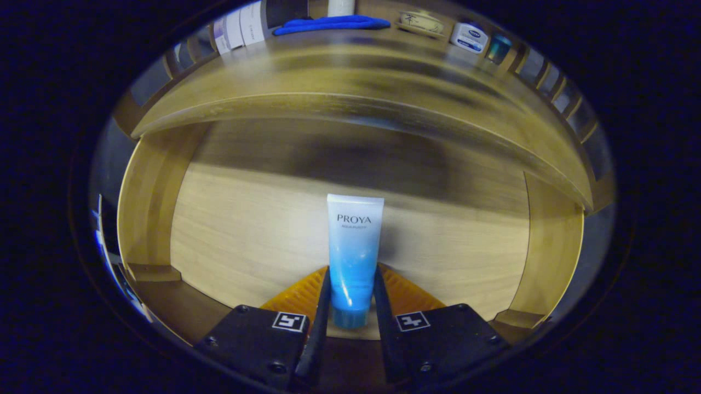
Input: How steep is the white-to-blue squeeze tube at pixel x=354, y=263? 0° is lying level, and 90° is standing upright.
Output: 15°
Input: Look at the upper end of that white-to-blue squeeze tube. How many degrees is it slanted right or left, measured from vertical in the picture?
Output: 5° right
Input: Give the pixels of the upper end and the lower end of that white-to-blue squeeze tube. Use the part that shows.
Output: x=359, y=195 and x=348, y=328
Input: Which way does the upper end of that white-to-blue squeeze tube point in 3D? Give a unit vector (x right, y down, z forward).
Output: x=0.07, y=-1.00, z=0.00
